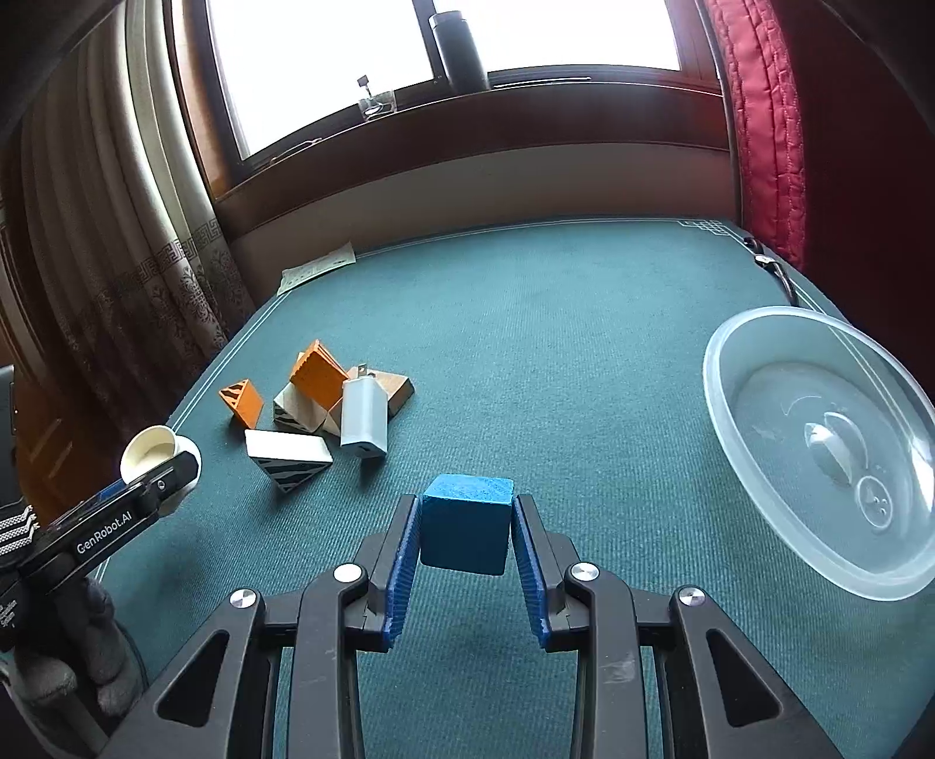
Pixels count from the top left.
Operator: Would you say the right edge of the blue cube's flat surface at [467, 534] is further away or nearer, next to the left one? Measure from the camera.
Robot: Nearer.
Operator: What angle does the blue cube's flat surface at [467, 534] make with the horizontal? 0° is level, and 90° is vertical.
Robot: 53°.
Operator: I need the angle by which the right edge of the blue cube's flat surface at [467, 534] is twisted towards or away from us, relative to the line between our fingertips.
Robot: 7° towards us.
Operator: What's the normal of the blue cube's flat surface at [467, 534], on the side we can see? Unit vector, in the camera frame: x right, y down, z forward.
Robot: (-0.13, 0.06, -0.99)
